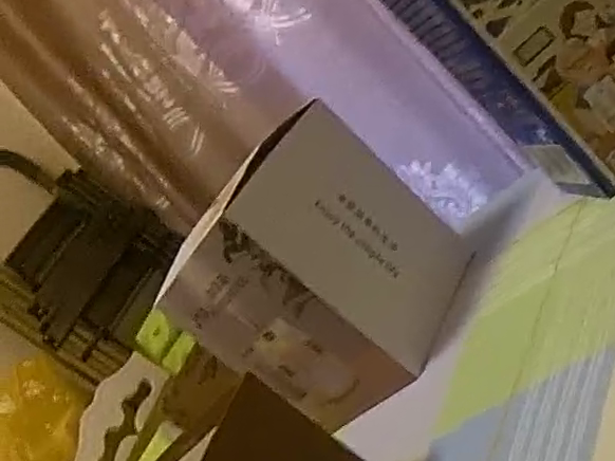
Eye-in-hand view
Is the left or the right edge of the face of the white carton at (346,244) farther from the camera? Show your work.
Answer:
Normal (right, down, forward): x=0.49, y=-0.44, z=-0.75
Result: Right
